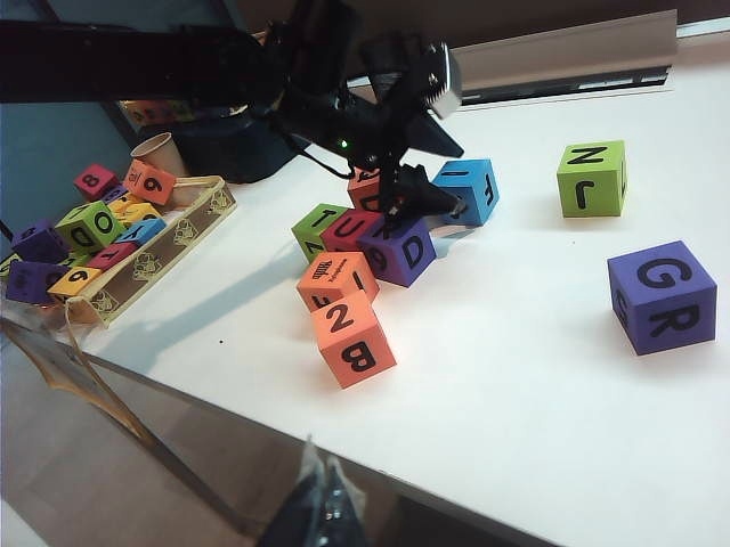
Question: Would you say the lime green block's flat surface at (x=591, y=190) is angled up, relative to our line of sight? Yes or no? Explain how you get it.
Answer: Normal (right, down, forward): x=-0.43, y=0.67, z=-0.60
Result: No

